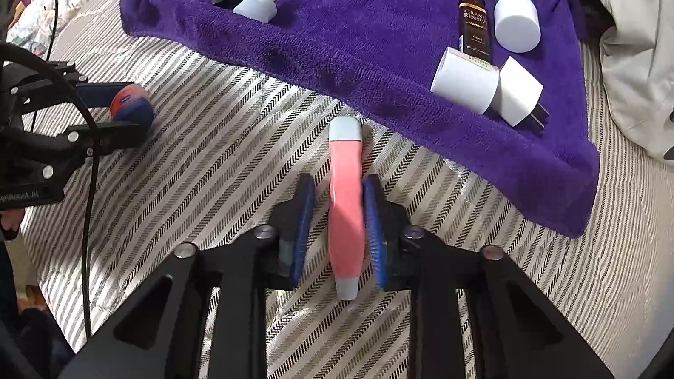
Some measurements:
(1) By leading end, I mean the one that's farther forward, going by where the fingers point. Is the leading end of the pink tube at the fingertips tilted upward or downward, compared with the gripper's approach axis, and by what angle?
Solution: 54° upward.
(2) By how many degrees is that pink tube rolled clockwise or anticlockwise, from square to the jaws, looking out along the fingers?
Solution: 1° clockwise.
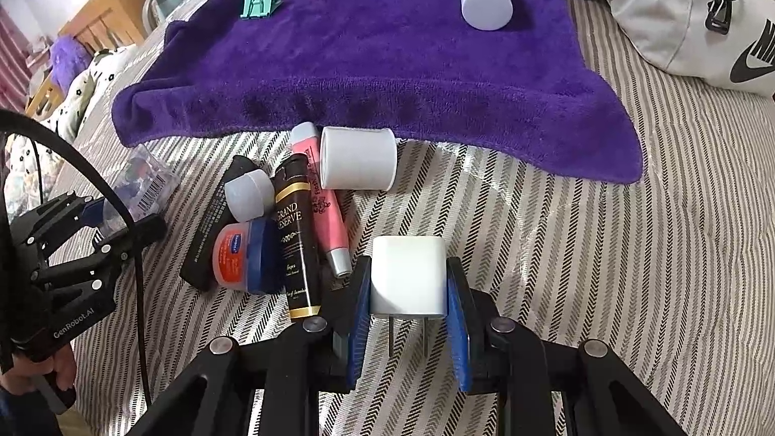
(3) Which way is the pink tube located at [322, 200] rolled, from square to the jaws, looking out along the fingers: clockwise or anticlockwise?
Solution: Anticlockwise.
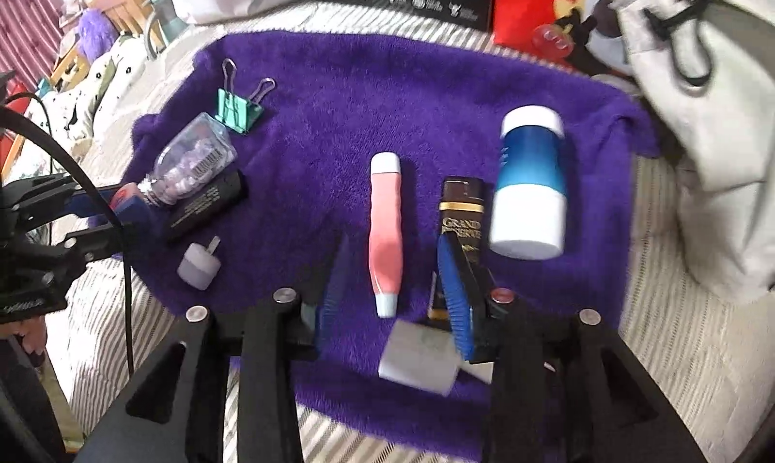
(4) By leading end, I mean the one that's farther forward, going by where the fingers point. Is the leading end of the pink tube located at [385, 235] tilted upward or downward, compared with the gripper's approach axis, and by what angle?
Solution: 48° upward.
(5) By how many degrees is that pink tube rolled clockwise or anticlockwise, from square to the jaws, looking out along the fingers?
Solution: 2° anticlockwise.
